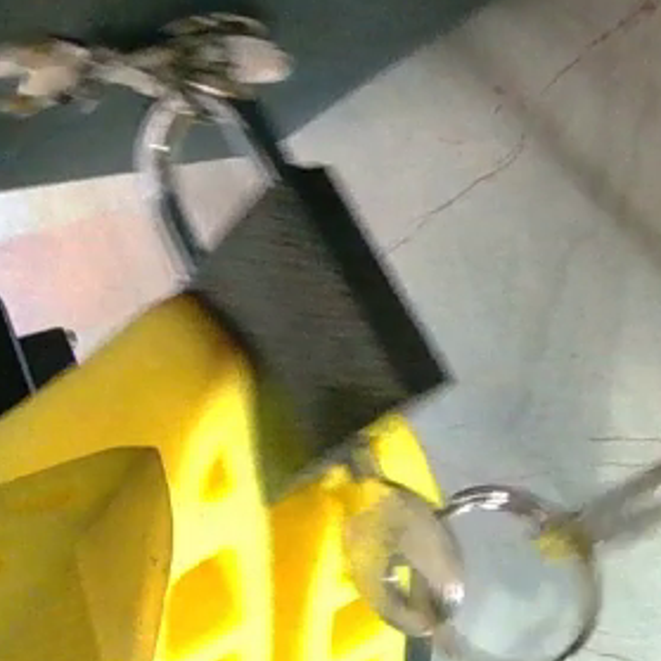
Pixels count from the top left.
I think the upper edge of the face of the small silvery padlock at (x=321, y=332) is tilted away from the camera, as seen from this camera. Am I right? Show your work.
Normal (right, down, forward): [-0.64, 0.26, -0.72]
Result: No
